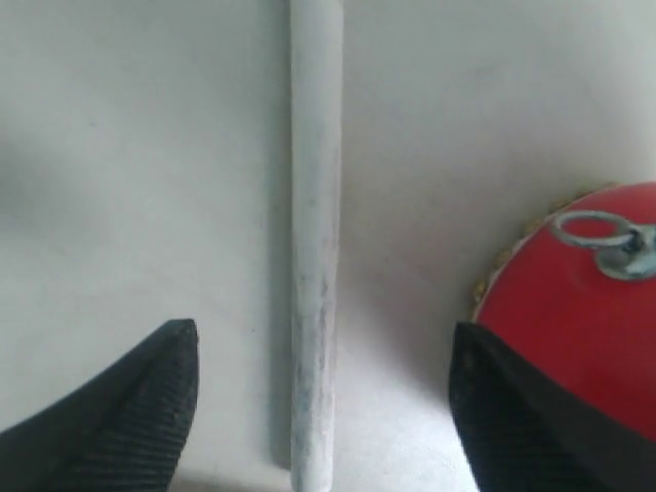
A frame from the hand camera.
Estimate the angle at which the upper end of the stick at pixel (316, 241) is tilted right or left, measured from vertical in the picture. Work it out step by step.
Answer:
Ends: upper (320, 0); lower (312, 491)
Result: 1° right.
